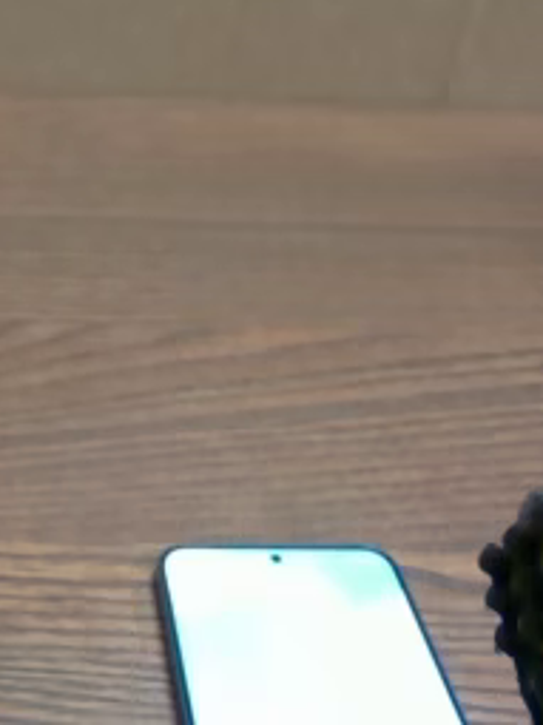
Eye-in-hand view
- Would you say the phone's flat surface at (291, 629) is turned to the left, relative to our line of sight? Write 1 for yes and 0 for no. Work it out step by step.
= Normal (right, down, forward): x=0.19, y=-0.76, z=-0.62
Result: 0
